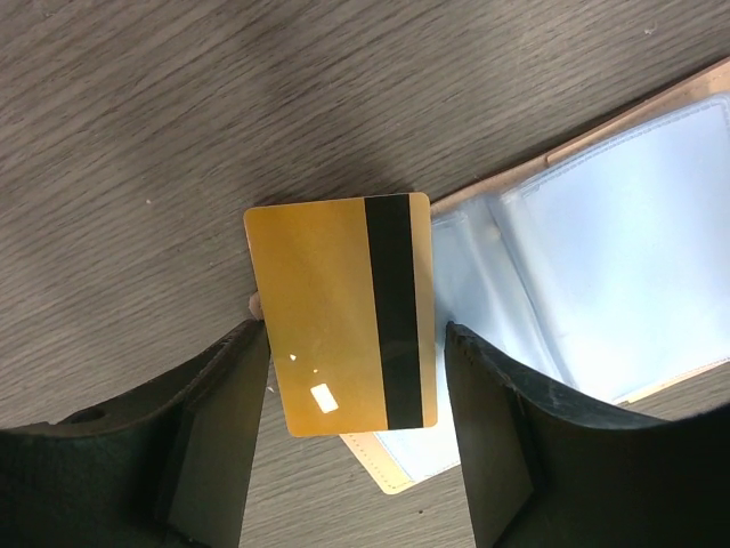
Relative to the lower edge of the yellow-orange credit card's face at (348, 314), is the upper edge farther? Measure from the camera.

Nope.

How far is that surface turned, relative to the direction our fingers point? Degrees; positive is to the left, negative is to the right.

2

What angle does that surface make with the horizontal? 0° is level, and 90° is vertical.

6 deg.

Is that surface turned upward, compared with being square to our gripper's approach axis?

Yep.

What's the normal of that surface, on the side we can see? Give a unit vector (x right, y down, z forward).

[-0.02, 0.35, -0.93]

